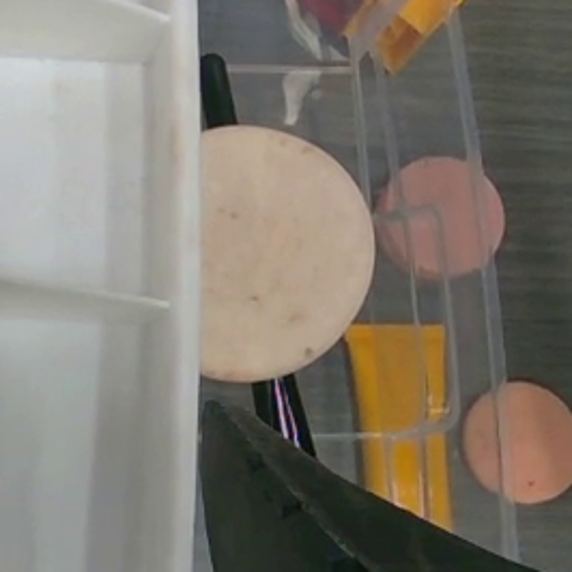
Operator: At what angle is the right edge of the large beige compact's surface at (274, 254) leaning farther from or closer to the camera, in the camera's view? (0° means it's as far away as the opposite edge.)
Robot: 7° farther from the camera
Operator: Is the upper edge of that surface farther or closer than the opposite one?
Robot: Farther
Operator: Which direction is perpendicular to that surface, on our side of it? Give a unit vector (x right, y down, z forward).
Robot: [0.13, -0.17, -0.98]
